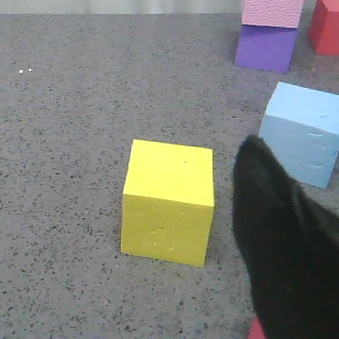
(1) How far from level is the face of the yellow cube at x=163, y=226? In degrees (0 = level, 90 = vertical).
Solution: 90°
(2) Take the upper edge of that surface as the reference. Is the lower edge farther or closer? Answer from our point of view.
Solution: farther
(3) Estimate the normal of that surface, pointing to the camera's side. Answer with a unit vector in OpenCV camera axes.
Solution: x=-0.08, y=0.66, z=-0.75
